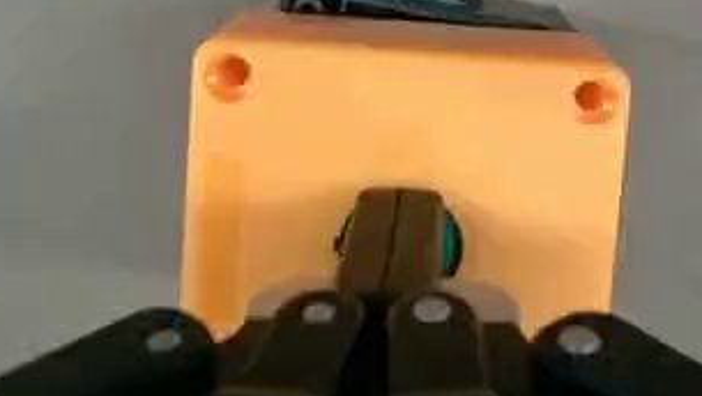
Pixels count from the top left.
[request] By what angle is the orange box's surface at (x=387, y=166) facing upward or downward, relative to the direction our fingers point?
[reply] 5 degrees up.
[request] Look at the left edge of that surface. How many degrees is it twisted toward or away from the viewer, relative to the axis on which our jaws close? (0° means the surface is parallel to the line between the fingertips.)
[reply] 3 degrees toward.
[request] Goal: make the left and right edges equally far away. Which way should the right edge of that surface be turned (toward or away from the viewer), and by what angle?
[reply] Turn it 2 degrees away from the viewer.
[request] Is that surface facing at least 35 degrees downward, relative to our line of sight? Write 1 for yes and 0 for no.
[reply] 0
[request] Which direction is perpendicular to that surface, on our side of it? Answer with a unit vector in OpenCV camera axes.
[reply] [-0.08, 0.30, -0.95]
